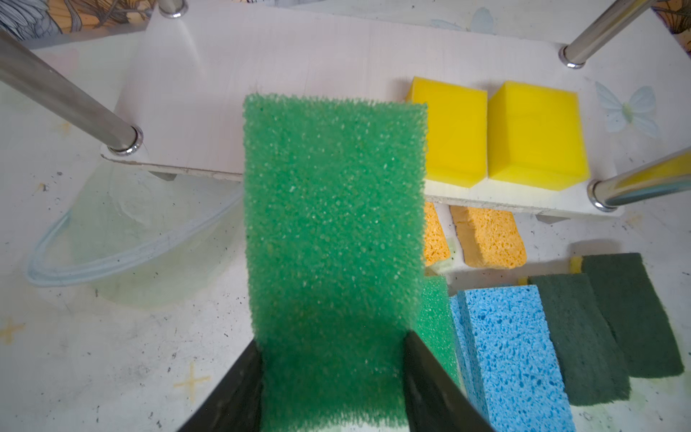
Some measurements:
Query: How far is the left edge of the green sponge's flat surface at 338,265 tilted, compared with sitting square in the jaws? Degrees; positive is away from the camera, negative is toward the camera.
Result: -8
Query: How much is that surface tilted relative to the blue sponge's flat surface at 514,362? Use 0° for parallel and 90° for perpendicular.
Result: 15°.
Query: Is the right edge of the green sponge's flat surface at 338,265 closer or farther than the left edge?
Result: Farther.
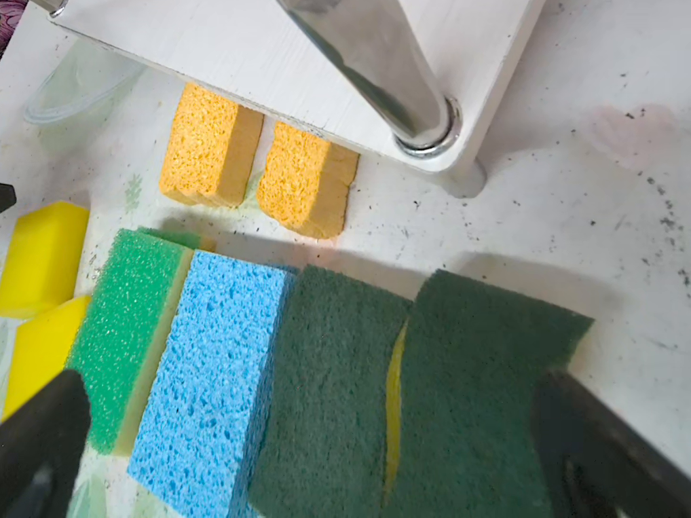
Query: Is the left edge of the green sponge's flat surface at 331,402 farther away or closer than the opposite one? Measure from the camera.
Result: Farther away.
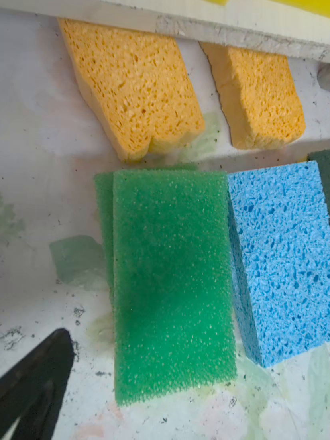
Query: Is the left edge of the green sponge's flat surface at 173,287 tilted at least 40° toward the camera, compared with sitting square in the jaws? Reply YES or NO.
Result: NO
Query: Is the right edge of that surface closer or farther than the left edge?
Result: Farther.
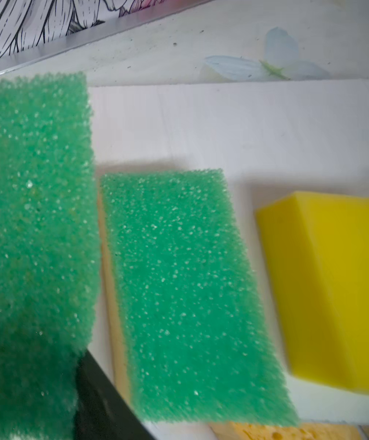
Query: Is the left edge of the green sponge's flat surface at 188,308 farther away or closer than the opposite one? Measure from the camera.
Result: Closer.
